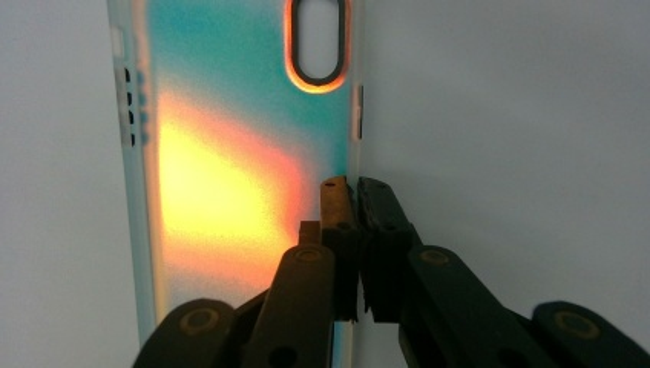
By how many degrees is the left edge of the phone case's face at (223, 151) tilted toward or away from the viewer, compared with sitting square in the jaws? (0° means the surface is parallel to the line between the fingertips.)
Away by 4°.

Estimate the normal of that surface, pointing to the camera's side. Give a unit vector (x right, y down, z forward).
[-0.06, 0.19, -0.98]

